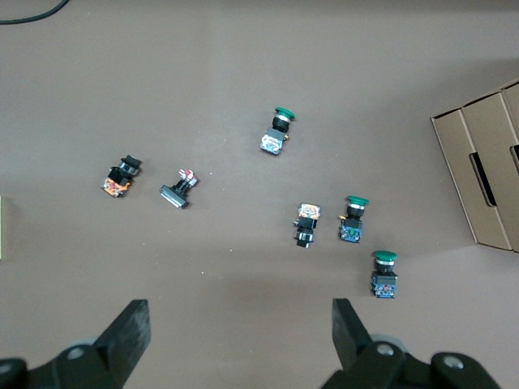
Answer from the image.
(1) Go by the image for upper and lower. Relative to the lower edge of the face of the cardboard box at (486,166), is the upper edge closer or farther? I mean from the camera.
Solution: Closer.
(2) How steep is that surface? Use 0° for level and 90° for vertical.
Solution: 87 degrees.
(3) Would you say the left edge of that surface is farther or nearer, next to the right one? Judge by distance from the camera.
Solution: Farther.
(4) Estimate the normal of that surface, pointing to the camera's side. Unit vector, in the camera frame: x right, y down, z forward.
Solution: (-0.94, 0.35, 0.00)
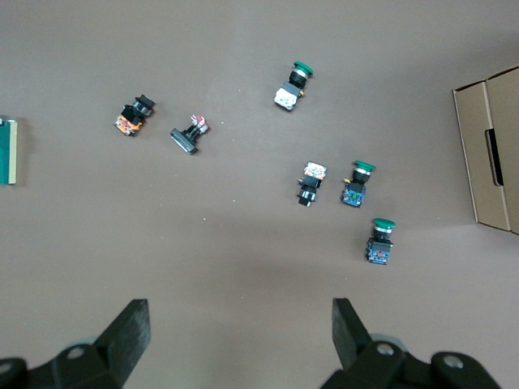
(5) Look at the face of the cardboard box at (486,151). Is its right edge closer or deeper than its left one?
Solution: Closer.
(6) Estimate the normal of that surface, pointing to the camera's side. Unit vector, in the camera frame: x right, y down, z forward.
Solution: (-0.97, 0.23, 0.06)
